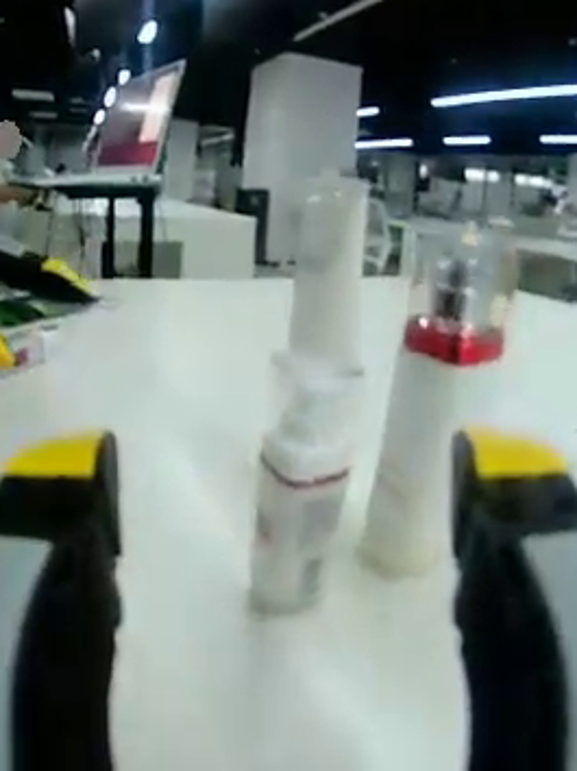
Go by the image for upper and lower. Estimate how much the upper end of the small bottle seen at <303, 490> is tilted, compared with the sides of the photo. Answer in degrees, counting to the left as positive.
-13

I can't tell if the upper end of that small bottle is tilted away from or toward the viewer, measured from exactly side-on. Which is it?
toward the viewer

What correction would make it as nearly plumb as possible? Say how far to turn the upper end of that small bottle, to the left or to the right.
turn it 1 degree to the left

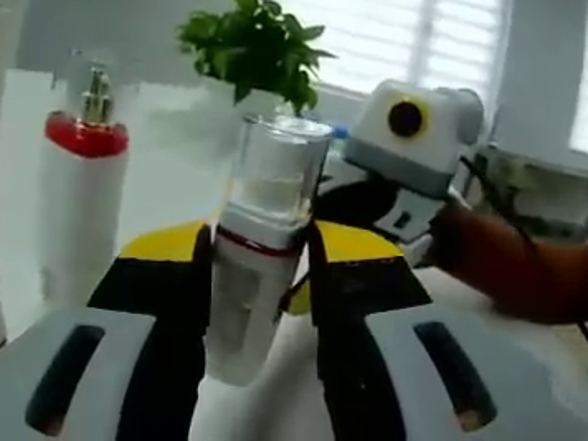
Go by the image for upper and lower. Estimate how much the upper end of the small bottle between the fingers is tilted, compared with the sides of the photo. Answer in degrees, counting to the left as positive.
-13

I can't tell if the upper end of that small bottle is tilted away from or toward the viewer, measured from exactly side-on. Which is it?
toward the viewer

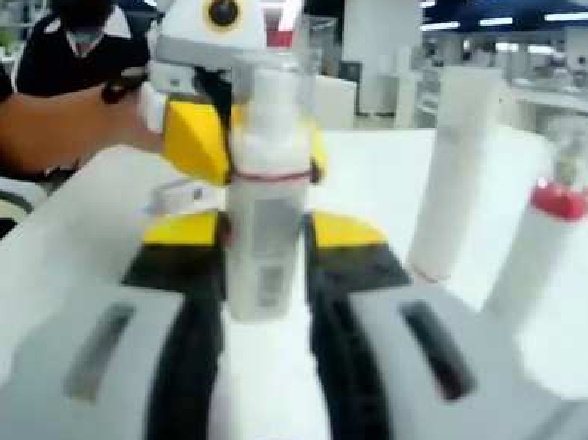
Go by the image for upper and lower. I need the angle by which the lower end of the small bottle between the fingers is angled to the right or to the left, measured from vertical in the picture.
4 degrees to the left

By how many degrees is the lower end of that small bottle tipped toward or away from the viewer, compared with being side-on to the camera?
27 degrees away from the viewer

